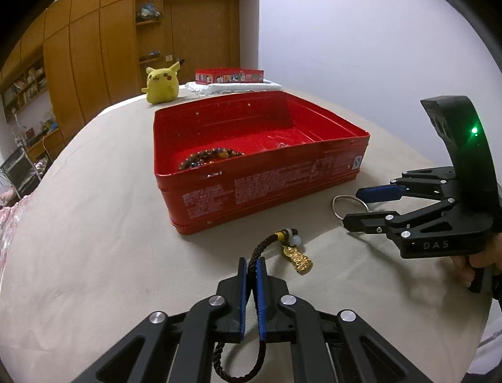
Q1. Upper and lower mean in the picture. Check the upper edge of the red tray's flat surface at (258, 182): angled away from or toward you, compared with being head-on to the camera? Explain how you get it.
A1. Normal (right, down, forward): [0.42, 0.57, -0.71]
Result: toward me

